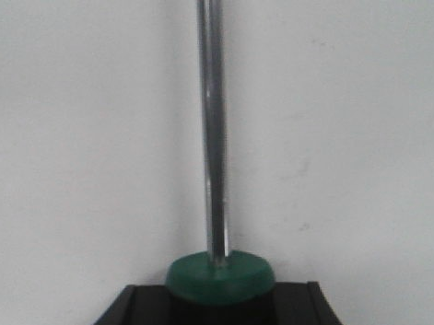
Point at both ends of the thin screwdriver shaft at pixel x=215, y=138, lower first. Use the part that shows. x=220, y=265 and x=208, y=0
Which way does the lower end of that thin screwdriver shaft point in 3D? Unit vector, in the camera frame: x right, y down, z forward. [0.04, 0.99, 0.16]
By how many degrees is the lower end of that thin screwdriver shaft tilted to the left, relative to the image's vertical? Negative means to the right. -3
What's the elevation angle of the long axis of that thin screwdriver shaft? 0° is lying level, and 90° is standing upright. 3 degrees
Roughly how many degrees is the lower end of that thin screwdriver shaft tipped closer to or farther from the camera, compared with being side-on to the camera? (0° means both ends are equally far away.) farther from the camera by 7 degrees
